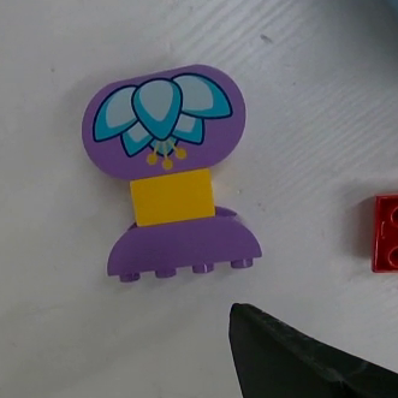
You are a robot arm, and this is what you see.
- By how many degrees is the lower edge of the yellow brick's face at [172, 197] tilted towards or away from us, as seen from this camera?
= 7° away
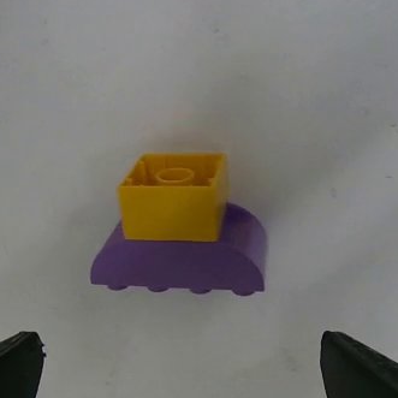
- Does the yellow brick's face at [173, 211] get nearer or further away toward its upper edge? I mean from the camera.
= nearer
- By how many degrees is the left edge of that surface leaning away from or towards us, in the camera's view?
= 12° away
